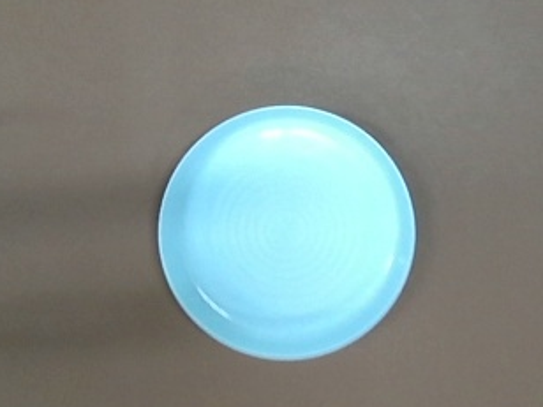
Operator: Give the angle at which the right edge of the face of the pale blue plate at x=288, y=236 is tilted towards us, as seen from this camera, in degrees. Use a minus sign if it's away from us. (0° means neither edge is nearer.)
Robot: 0
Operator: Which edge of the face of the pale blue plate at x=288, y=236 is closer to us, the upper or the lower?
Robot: upper
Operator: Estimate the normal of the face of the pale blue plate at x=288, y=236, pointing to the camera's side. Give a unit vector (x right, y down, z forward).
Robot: x=-0.02, y=0.10, z=-0.99
